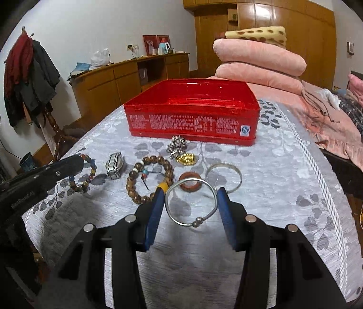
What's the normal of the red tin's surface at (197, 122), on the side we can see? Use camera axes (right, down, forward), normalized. [-0.27, 0.62, -0.73]
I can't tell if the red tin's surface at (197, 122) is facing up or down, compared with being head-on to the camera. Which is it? Down.
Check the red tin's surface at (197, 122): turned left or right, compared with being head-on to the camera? Left.
